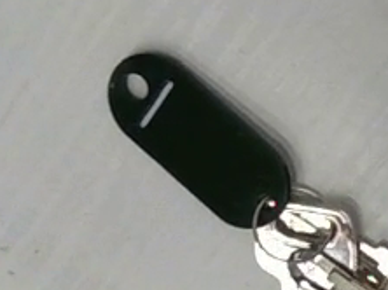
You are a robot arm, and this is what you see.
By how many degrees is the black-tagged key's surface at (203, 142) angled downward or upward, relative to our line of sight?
downward by 15°
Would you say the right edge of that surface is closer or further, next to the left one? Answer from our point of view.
closer
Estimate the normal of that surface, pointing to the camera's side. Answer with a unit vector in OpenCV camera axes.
[-0.49, 0.22, -0.84]
